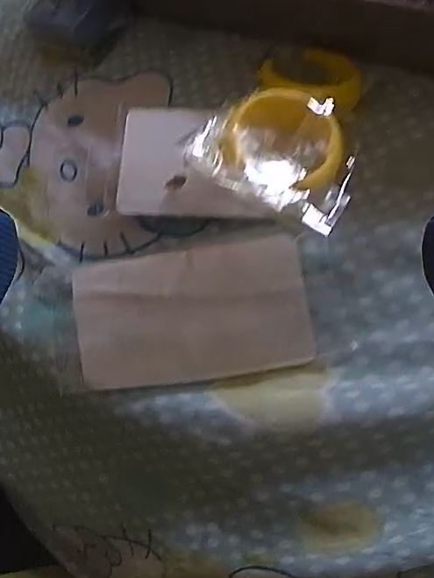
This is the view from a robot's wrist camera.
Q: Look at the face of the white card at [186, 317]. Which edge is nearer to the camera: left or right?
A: right
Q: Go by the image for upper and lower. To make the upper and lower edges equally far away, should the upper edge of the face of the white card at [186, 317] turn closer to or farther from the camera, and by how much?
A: turn it farther from the camera by 5°
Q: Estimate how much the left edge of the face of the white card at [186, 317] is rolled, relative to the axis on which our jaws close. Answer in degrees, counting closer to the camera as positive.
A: -6
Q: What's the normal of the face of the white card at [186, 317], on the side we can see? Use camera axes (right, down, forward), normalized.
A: (-0.10, 0.03, -0.99)
